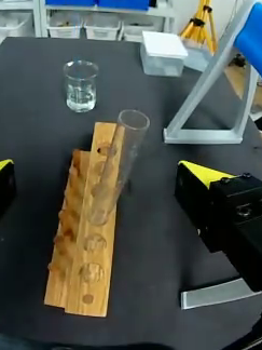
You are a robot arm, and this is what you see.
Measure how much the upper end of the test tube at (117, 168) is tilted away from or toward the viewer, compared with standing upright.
8 deg away from the viewer
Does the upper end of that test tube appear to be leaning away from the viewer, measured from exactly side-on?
no
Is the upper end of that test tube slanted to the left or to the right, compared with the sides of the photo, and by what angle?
22 deg to the right
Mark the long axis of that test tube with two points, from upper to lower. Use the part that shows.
(138, 111) and (93, 224)
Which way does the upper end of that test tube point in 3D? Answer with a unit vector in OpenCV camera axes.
x=0.28, y=-0.61, z=-0.74
